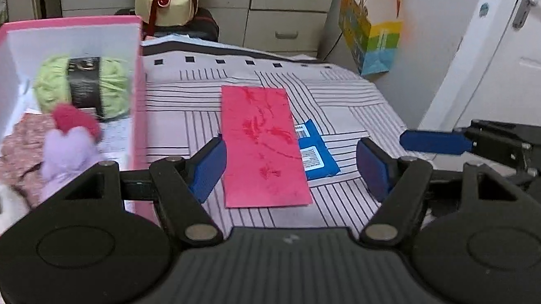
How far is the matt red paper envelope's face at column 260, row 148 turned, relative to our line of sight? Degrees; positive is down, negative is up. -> -39
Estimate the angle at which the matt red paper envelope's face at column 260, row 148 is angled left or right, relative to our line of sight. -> right by 11 deg
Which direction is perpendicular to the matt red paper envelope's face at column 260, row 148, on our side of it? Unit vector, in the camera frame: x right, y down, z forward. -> x=0.18, y=-0.61, z=-0.77
